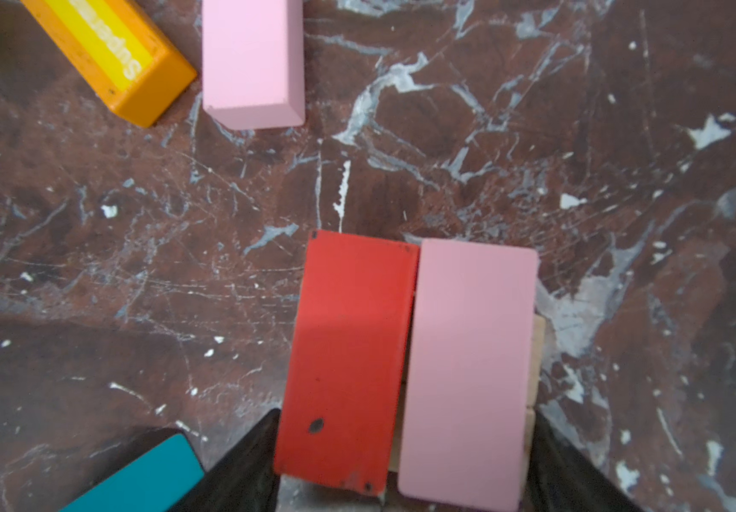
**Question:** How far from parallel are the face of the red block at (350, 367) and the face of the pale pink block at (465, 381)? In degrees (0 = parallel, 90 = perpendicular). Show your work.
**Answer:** Normal (right, down, forward): x=-0.21, y=-0.07, z=-0.98
Other normal: x=-0.19, y=-0.06, z=-0.98
Result: 1°

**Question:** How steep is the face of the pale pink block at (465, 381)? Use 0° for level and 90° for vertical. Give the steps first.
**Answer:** Normal (right, down, forward): x=-0.19, y=-0.06, z=-0.98
Up: x=-0.18, y=-0.04, z=-0.98
Result: 1°

